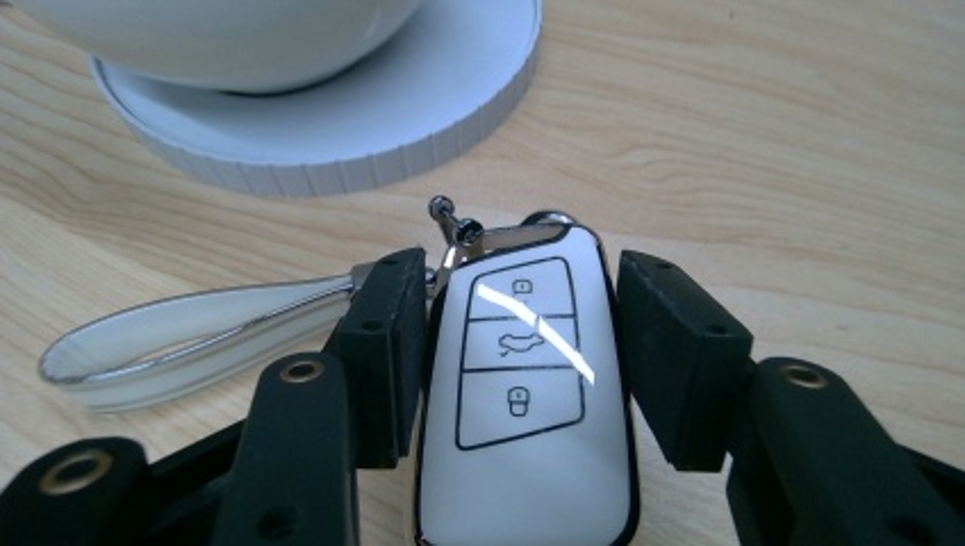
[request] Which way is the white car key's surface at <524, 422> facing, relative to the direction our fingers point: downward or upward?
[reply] up
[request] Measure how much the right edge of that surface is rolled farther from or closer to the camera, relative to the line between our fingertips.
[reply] 3° closer
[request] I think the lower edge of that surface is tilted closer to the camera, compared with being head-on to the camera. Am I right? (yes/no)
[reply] yes
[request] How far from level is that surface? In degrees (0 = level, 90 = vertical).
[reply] 5°
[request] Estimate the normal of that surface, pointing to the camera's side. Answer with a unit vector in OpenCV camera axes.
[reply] [-0.05, -0.45, -0.89]
